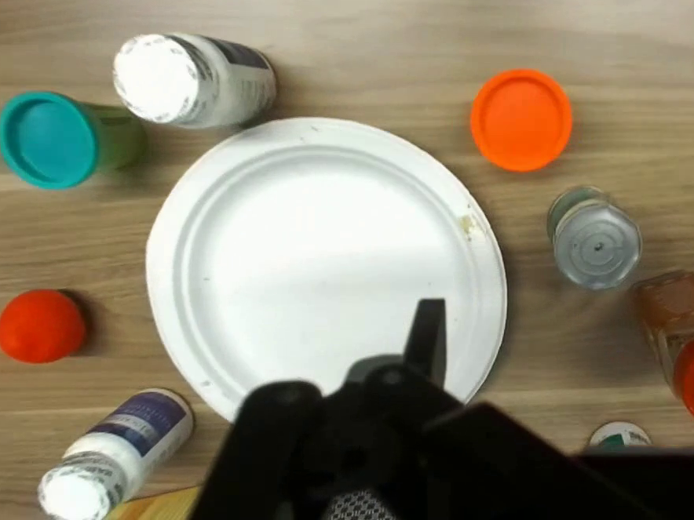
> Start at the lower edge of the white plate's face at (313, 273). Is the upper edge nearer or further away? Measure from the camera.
nearer
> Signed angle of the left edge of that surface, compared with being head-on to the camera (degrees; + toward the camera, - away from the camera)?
-19
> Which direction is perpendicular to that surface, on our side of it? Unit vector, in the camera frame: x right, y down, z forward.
(-0.26, 0.29, -0.92)
